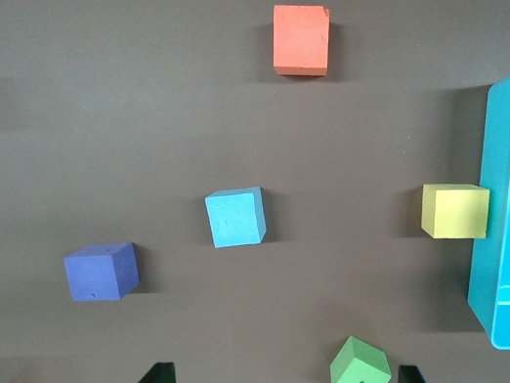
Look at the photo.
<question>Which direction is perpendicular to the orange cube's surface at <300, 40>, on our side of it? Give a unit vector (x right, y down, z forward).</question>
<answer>x=-0.16, y=0.21, z=-0.96</answer>
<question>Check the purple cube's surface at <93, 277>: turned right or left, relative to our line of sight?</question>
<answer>left</answer>
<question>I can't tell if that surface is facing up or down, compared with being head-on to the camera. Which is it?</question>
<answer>down</answer>
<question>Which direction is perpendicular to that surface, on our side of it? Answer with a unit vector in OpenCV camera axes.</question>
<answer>x=-0.13, y=0.15, z=-0.98</answer>
